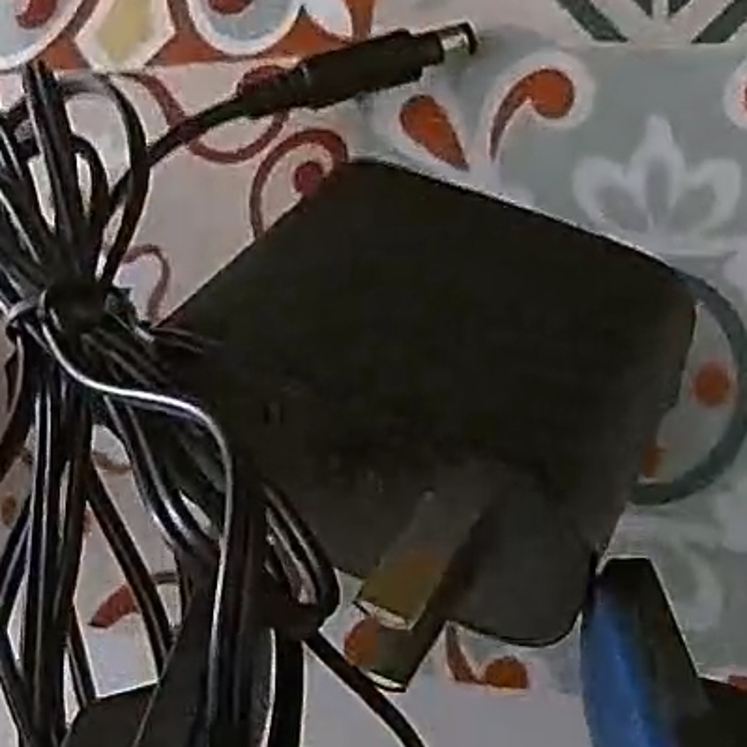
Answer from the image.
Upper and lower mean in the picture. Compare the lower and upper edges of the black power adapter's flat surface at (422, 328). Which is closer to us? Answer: lower
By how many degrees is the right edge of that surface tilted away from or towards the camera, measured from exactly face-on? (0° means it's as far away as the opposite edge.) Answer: 3° towards
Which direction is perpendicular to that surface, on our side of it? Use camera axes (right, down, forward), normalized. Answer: [-0.06, -0.73, -0.68]
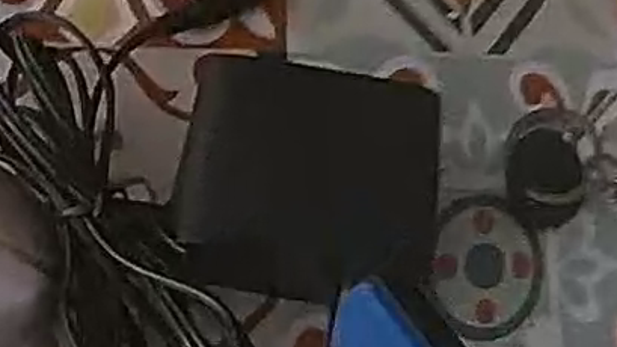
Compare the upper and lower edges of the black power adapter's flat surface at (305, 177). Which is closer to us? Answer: lower
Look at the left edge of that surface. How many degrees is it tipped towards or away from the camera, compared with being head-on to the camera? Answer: 11° towards
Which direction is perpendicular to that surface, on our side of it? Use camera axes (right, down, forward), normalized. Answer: [0.19, -0.33, -0.92]
